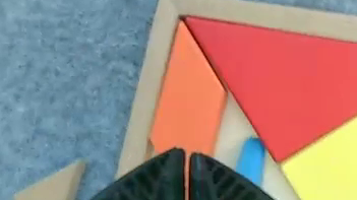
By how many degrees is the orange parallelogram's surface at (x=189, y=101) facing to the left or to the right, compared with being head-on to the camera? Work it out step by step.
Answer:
Normal (right, down, forward): (-0.34, -0.10, -0.94)
Result: to the left by 19°
